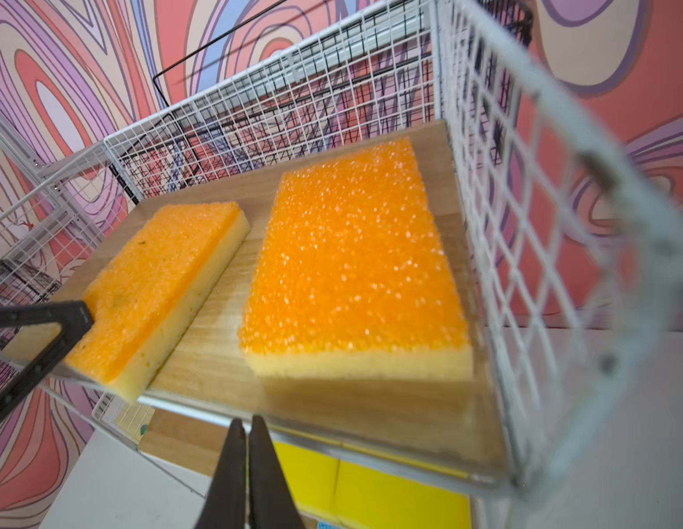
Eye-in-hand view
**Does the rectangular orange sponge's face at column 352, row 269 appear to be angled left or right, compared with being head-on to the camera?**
Left.

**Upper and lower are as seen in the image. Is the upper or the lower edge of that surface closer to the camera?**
The lower edge.

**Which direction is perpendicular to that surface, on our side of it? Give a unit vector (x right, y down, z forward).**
x=-0.21, y=-0.70, z=-0.68

